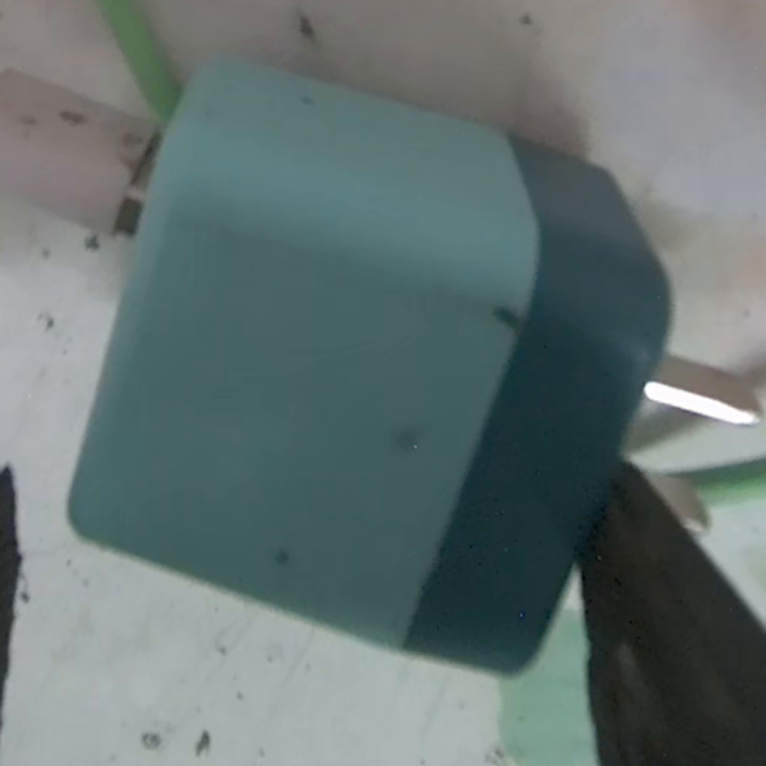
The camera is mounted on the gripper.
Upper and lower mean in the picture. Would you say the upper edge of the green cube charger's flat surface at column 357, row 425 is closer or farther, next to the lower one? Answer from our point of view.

Closer

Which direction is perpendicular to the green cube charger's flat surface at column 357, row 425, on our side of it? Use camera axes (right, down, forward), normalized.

[0.00, 0.55, -0.84]

